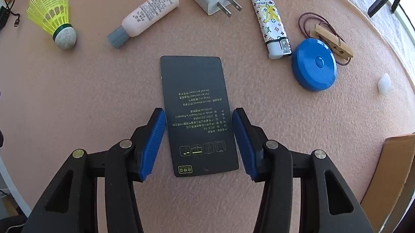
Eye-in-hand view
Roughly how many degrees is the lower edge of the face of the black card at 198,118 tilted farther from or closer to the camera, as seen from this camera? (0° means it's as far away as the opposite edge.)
1° closer
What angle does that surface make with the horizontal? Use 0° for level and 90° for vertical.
0°
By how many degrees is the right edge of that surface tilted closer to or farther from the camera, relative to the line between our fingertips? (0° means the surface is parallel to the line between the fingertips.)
1° closer
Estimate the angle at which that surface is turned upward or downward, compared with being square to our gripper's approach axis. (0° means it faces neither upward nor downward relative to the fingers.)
33° up
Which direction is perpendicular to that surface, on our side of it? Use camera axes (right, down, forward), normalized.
x=0.04, y=-0.03, z=-1.00
